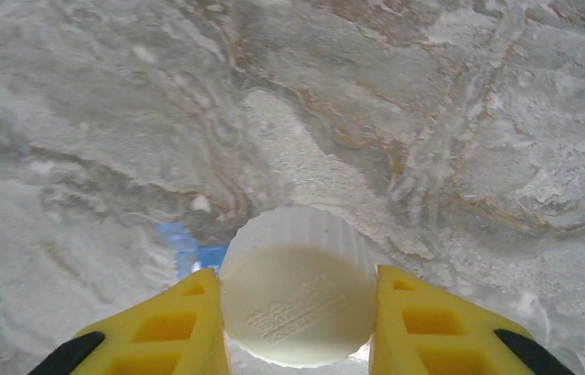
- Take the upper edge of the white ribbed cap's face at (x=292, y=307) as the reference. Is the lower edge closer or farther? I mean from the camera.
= Farther.
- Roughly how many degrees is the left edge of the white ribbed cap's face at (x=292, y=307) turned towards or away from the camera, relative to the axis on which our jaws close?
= 7 deg away.
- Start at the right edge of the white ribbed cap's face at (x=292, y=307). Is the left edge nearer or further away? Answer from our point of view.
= Further away.
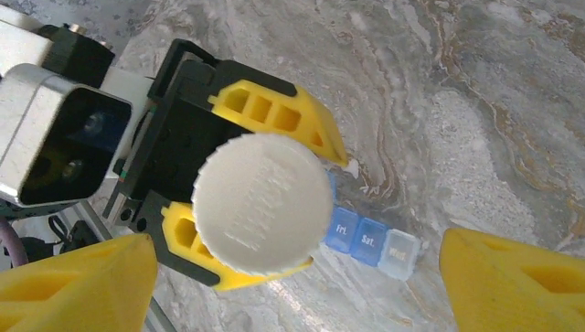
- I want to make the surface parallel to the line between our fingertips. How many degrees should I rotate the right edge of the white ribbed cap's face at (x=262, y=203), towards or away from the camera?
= Turn it 2 deg away from the camera.
